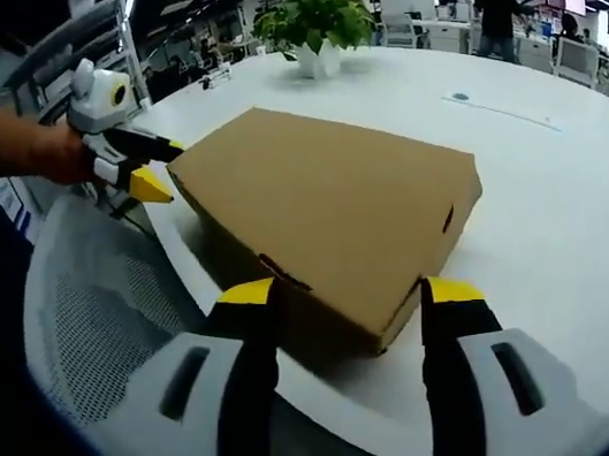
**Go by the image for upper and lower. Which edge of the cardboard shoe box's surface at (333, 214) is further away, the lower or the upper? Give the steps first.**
Normal (right, down, forward): (-0.26, -0.62, -0.74)
Result: upper

